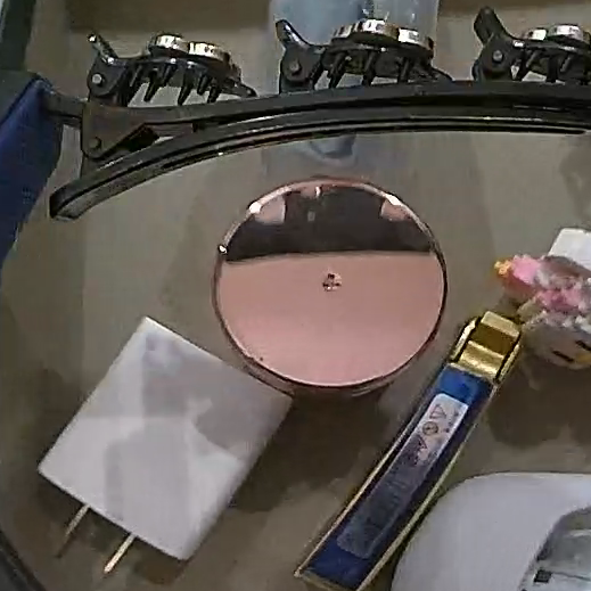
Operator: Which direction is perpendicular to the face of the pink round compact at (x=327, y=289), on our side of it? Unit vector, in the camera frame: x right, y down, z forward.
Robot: [0.01, -0.12, -0.99]
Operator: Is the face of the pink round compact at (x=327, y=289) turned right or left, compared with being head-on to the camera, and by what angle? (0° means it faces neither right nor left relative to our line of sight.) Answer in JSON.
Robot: {"direction": "right", "degrees": 3}
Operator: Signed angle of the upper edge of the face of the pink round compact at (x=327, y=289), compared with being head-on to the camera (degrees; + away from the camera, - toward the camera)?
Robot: 8
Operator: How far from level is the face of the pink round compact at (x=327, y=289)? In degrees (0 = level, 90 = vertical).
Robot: 5°
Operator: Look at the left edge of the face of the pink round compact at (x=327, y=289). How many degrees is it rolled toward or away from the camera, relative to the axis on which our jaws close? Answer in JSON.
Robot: {"direction": "toward", "degrees": 2}
